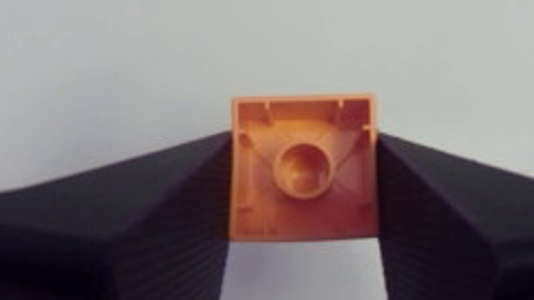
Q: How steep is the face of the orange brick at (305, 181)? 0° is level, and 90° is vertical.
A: 9 deg
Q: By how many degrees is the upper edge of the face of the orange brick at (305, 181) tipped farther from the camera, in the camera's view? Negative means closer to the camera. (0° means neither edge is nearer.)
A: 1
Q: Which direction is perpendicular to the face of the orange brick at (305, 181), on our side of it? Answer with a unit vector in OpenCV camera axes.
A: x=-0.09, y=-0.08, z=-0.99
